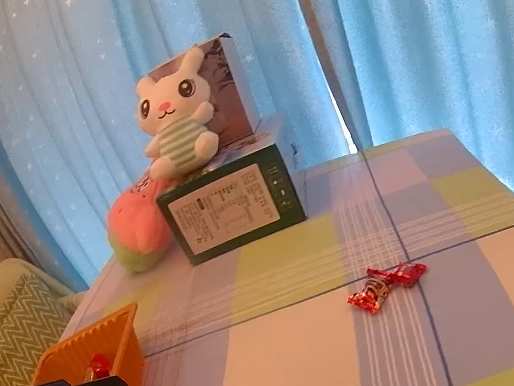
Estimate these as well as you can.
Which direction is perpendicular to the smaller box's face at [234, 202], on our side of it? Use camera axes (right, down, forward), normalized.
[-0.11, 0.34, -0.93]
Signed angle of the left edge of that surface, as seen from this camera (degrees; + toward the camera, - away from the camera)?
-9
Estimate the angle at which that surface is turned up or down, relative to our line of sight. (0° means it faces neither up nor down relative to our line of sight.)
22° down
